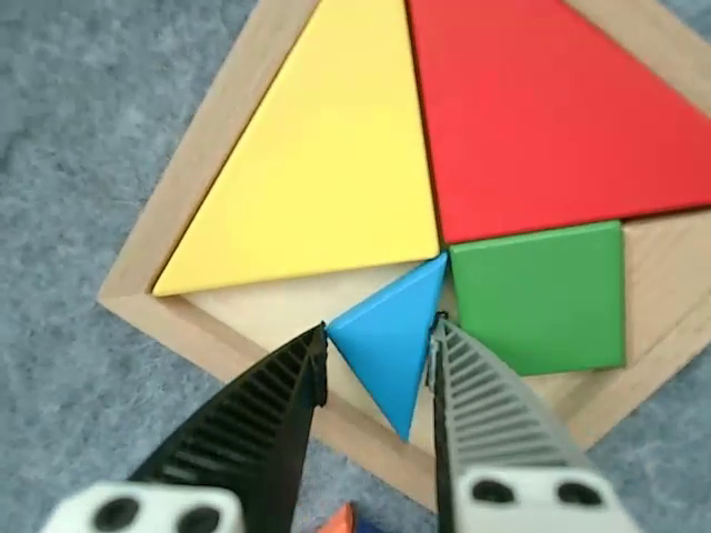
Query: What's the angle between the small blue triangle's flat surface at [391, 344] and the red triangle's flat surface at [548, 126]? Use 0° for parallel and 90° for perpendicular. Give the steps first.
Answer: Normal (right, down, forward): x=-0.12, y=0.31, z=-0.94
Other normal: x=-0.07, y=0.29, z=-0.95
Result: 3°
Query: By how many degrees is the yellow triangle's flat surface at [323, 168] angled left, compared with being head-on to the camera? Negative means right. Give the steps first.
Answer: Normal (right, down, forward): x=-0.10, y=0.29, z=-0.95
Result: 9
